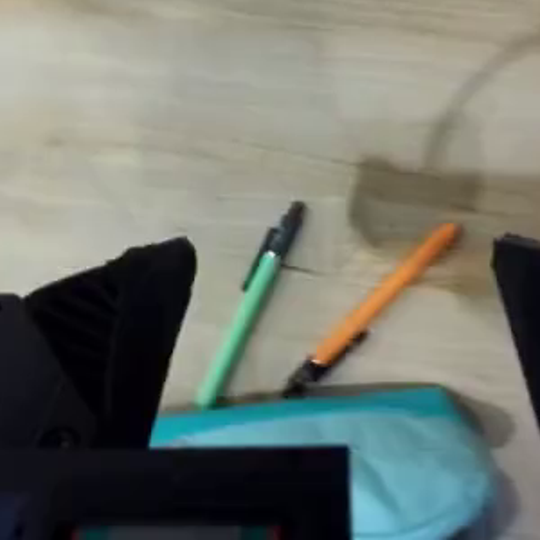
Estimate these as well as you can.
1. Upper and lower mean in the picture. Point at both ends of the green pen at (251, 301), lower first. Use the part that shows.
(204, 408) and (296, 200)
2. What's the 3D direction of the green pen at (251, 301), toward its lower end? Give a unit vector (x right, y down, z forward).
x=-0.38, y=0.85, z=0.36
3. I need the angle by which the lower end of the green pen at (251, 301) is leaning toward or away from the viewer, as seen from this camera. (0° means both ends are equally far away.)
25 degrees away from the viewer
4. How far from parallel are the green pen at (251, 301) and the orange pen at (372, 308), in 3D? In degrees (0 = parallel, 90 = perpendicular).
17 degrees
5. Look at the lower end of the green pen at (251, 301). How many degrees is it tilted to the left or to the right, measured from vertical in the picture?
24 degrees to the left
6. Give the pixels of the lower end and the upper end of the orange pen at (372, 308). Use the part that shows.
(286, 396) and (455, 223)
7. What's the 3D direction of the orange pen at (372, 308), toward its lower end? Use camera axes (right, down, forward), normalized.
x=-0.61, y=0.69, z=0.39
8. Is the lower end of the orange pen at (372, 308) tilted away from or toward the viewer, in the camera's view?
Away from the viewer
